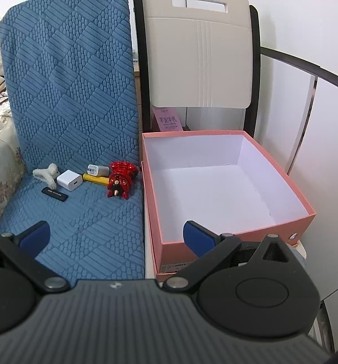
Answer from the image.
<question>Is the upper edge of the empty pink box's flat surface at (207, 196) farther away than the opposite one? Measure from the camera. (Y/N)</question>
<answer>Y</answer>
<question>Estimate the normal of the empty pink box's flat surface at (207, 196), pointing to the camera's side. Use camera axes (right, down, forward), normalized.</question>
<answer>x=0.06, y=-0.75, z=-0.66</answer>
